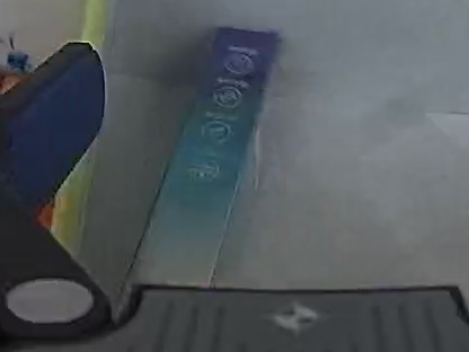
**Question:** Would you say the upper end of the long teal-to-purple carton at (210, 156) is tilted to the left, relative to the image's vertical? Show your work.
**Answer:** Ends: upper (251, 24); lower (169, 287)
Result: No.

